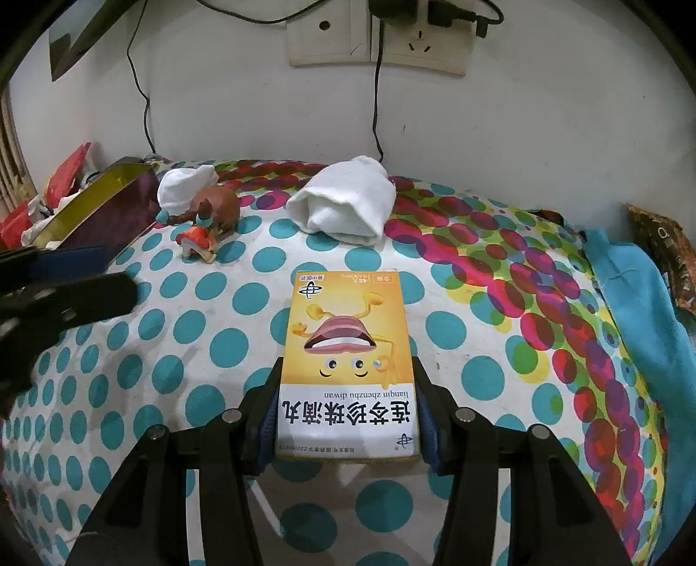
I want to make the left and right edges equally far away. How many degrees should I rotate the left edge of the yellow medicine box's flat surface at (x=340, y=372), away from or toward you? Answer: turn it toward me by 3°
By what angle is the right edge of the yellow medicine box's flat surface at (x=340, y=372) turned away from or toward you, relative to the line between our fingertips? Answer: toward by 1°
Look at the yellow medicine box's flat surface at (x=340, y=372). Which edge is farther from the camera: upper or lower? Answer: upper
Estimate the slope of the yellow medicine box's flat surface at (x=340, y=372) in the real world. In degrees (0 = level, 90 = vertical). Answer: 0°
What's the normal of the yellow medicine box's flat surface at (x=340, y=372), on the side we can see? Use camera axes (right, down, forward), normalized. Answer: x=-0.02, y=-0.66, z=-0.75
